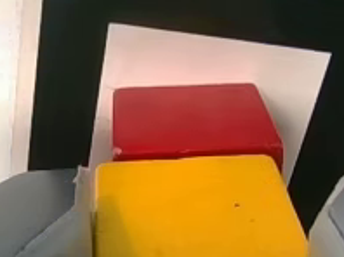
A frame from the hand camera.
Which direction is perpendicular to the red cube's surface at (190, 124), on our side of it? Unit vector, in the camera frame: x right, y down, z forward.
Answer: x=-0.01, y=-0.89, z=-0.45
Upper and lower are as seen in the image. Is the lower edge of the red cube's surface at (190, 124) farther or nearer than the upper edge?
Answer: nearer
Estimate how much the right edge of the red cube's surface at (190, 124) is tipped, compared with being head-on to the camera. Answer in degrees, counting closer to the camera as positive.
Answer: 0
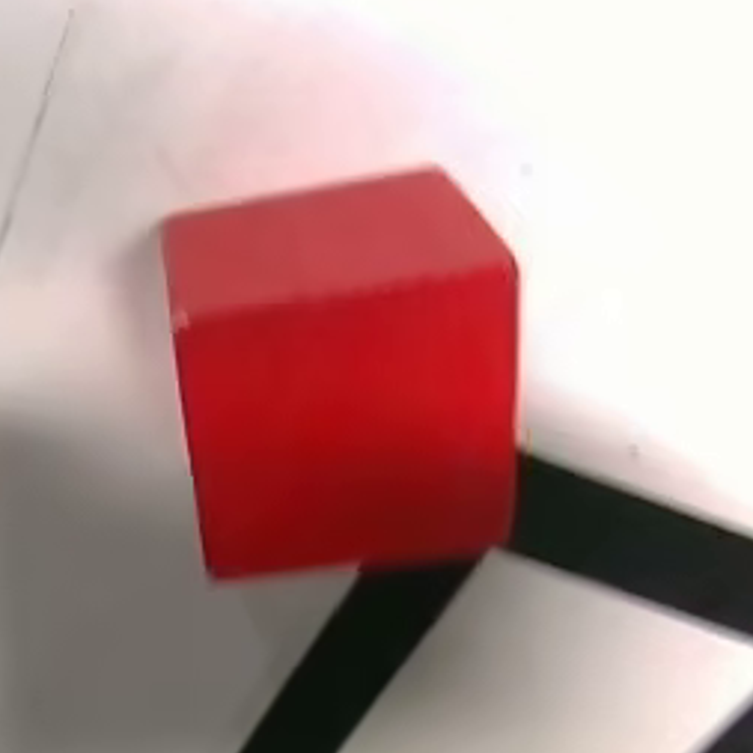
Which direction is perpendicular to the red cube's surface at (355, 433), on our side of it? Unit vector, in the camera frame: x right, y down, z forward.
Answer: x=0.21, y=0.37, z=-0.90
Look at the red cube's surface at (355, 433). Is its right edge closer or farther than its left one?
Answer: farther
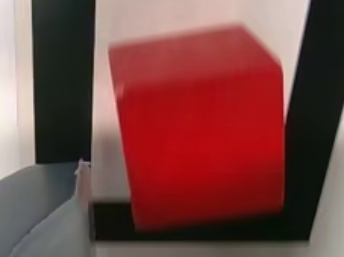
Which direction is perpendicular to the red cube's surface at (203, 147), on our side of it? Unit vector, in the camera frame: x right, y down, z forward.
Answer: x=0.14, y=0.32, z=-0.94
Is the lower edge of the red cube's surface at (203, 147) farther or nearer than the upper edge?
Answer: farther
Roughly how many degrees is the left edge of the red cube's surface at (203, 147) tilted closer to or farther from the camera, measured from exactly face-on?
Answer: closer by 11°
